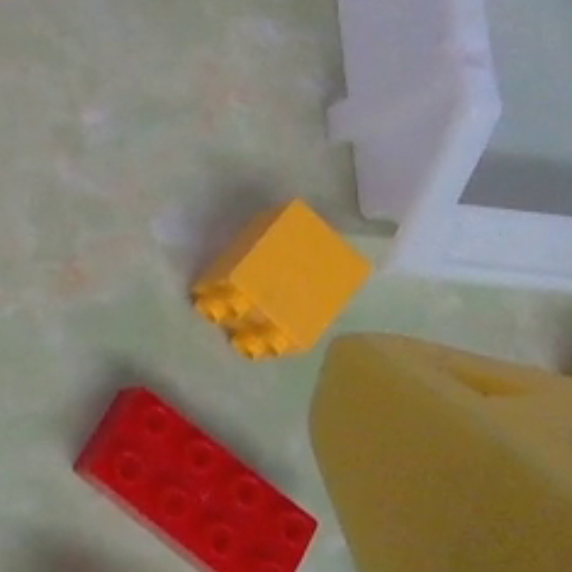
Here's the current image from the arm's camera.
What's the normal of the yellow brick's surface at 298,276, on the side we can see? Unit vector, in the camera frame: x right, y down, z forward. (0.44, -0.16, -0.88)
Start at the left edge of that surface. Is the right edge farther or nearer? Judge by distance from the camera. Farther.
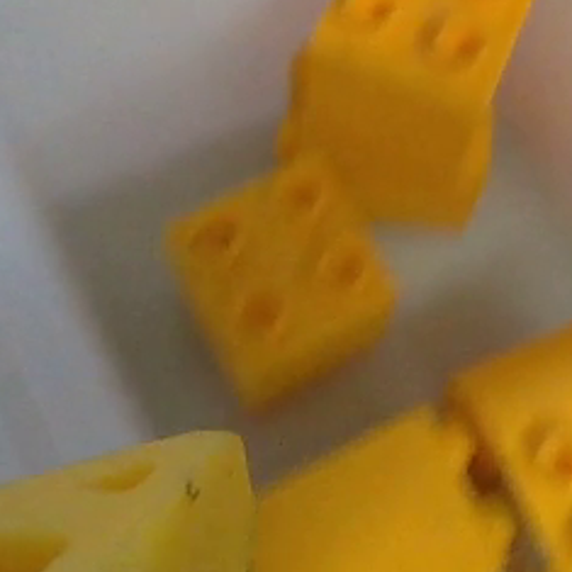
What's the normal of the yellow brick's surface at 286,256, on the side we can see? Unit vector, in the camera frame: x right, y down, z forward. (0.07, -0.27, -0.96)
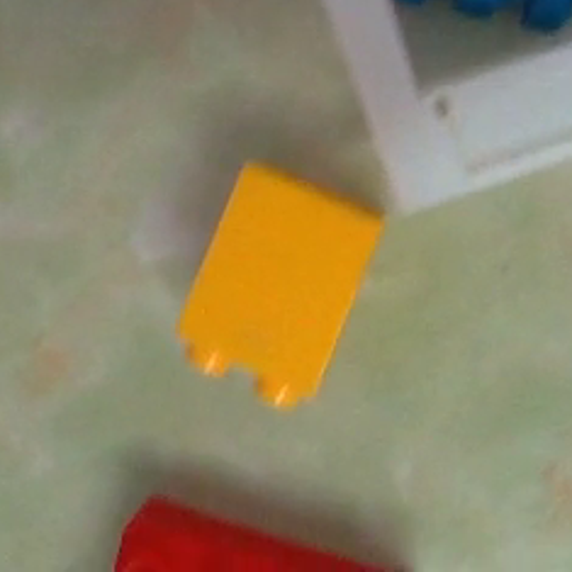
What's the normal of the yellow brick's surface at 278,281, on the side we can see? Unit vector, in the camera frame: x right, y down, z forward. (-0.13, 0.10, -0.99)
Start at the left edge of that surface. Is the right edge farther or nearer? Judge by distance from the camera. Nearer.
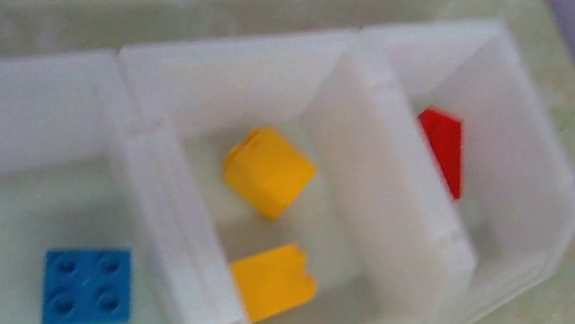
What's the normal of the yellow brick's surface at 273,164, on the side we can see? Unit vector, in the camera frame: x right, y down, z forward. (0.30, -0.36, -0.88)
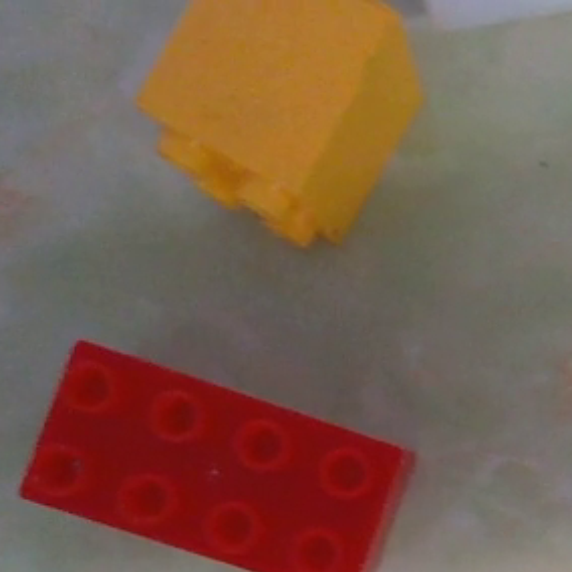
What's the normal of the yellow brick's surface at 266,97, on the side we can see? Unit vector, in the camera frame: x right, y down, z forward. (-0.29, -0.21, -0.93)
